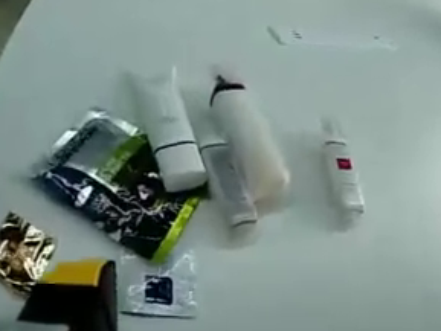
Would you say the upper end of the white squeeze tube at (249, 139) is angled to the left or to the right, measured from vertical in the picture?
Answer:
to the left
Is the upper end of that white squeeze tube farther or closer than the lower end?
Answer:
farther
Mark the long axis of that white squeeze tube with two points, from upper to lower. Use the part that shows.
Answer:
(221, 73) and (279, 204)
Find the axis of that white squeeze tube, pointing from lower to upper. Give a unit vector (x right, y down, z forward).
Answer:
(-0.29, -0.81, 0.51)
